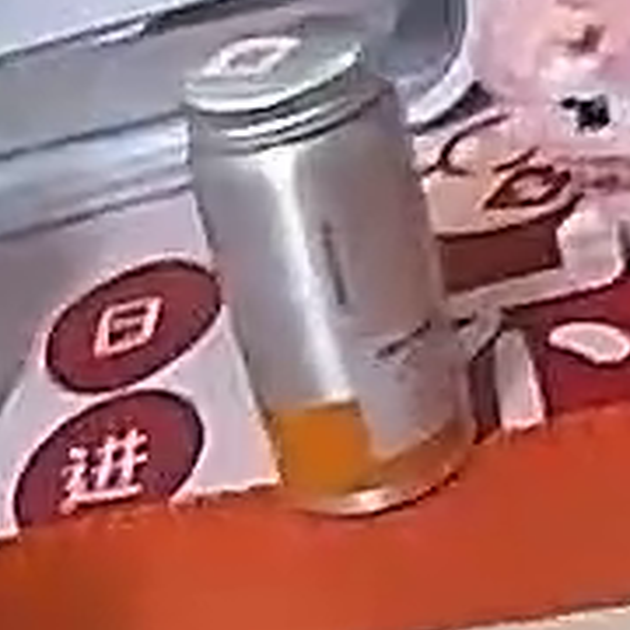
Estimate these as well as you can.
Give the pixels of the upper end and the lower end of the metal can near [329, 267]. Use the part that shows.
[271, 27] and [394, 506]
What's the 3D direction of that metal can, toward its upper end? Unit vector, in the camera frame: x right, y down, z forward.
(-0.26, -0.87, -0.41)
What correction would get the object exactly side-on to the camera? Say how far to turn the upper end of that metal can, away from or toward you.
turn it 23° away from me
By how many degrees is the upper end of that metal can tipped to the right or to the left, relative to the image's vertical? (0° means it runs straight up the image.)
14° left
